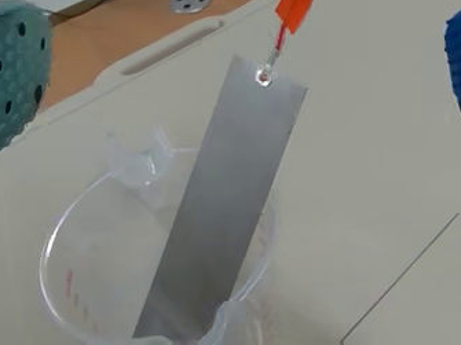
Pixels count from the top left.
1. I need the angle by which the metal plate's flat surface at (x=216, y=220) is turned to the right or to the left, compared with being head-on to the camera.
to the left by 40°
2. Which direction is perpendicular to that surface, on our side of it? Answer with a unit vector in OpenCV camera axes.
(-0.62, -0.02, -0.78)
